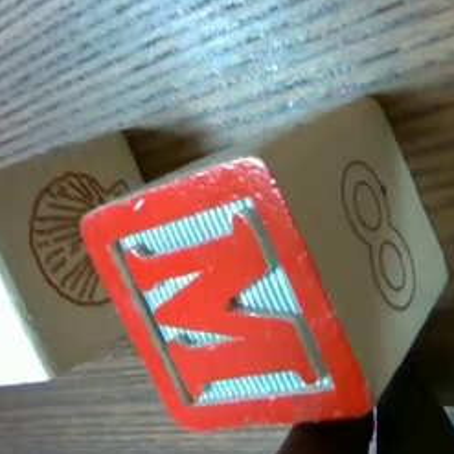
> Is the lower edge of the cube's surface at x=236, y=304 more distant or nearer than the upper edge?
more distant
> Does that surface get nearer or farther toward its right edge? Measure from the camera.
nearer
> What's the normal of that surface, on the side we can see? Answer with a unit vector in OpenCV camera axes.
x=-0.54, y=0.36, z=-0.76
